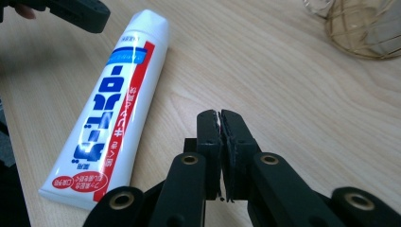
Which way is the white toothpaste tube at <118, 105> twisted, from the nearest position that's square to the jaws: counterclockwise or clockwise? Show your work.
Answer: Ends: upper <156, 14>; lower <77, 207>
Axis, lower to upper (right, down, forward): x=0.25, y=-0.92, z=0.31
Fingers: x=-0.01, y=-0.31, z=0.95
Result: CW
